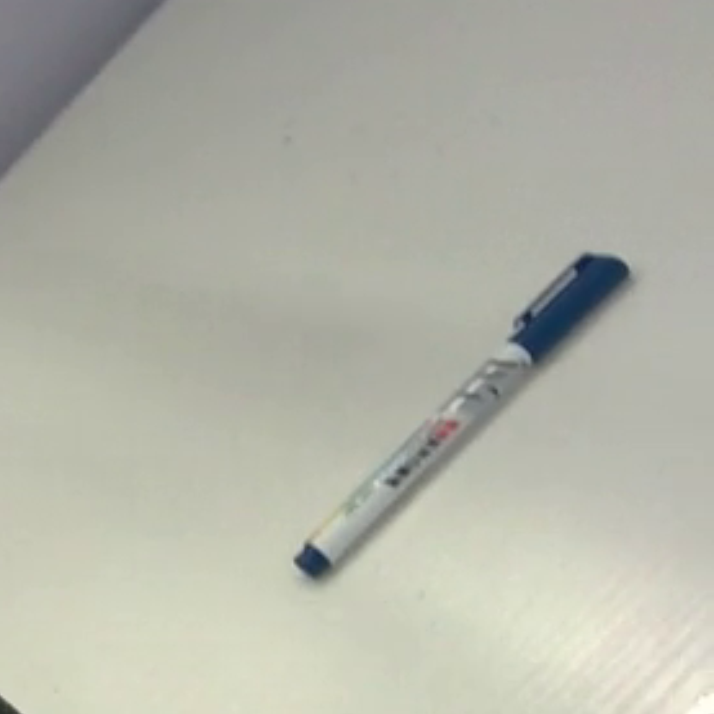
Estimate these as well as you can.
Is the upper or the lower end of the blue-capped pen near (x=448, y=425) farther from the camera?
The upper end
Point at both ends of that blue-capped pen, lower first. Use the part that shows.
(x=303, y=571) and (x=615, y=258)
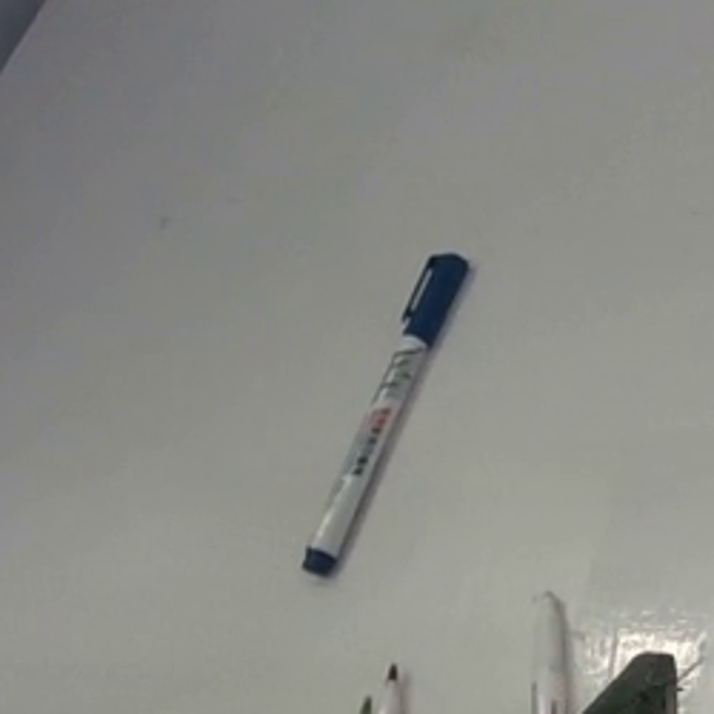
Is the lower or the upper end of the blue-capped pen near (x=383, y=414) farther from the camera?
The upper end
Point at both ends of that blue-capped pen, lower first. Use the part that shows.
(x=314, y=575) and (x=453, y=254)
